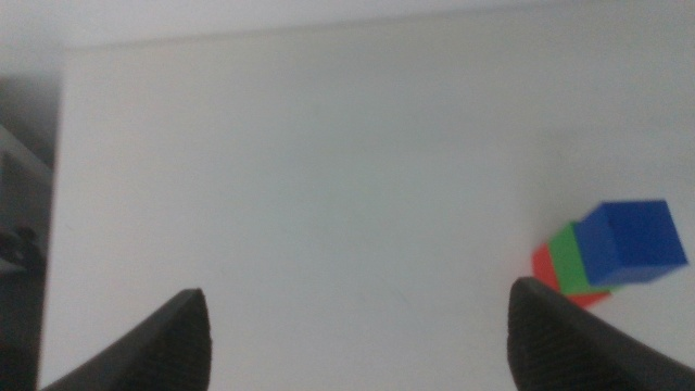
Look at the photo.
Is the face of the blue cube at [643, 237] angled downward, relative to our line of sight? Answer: no
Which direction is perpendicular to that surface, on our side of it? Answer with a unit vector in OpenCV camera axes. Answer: (-0.01, -0.40, -0.92)
